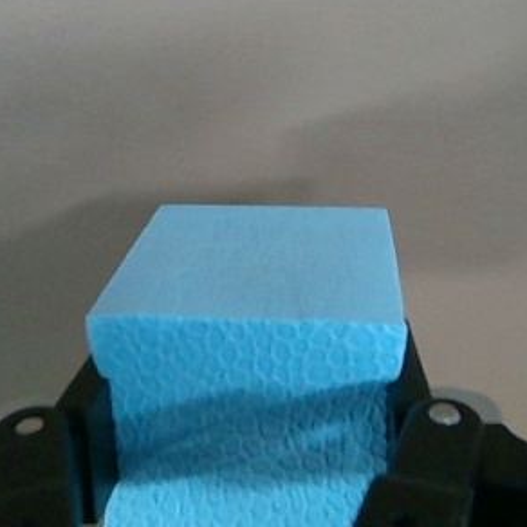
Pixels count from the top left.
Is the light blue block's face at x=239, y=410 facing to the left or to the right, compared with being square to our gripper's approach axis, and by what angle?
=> left by 3°
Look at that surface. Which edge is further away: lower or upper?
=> lower
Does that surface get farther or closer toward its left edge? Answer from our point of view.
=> farther
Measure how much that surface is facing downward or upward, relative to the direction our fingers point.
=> down by 3°
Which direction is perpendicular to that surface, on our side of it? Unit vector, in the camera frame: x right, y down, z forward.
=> (-0.09, 0.39, -0.92)
